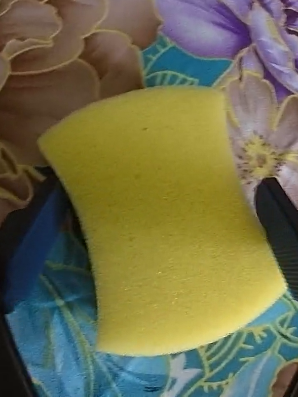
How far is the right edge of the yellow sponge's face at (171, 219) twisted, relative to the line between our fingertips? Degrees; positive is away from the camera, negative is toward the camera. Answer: -1
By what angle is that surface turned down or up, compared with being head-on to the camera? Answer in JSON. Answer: {"direction": "none", "degrees": 0}
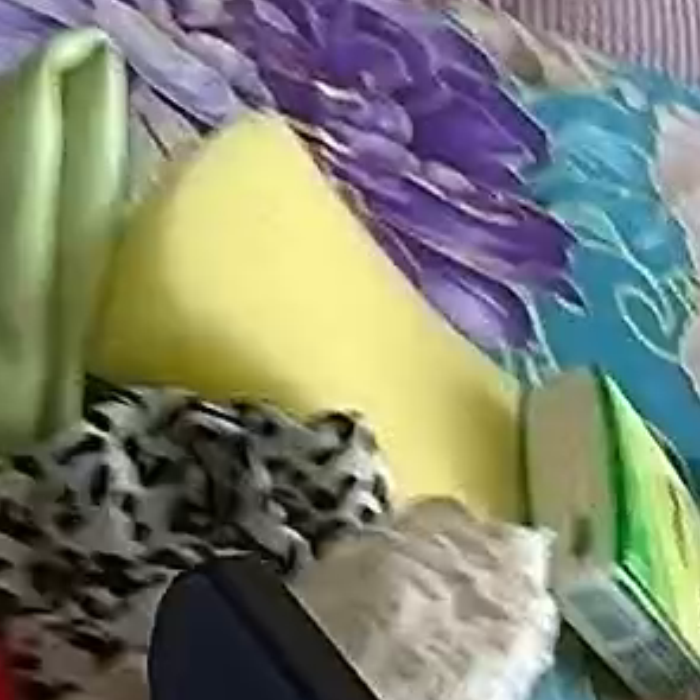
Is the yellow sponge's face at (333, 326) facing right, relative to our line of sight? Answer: yes
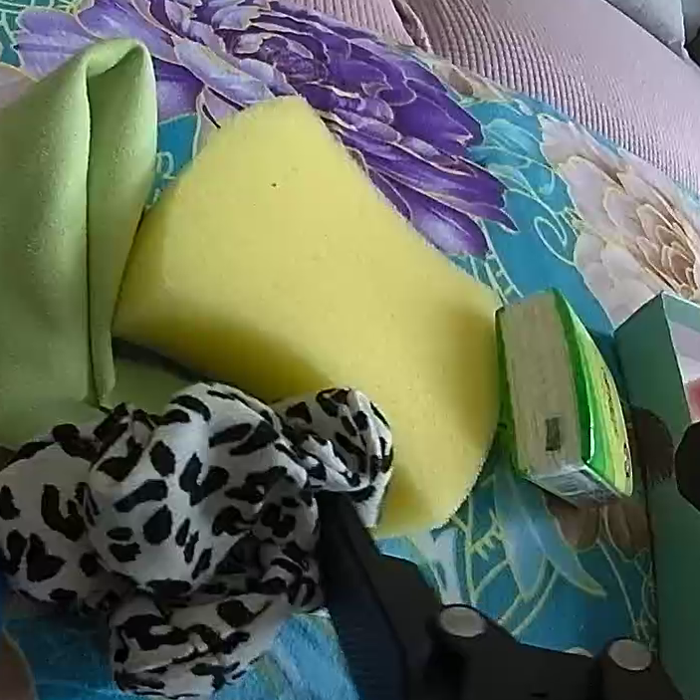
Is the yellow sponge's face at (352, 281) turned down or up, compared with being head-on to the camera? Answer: up
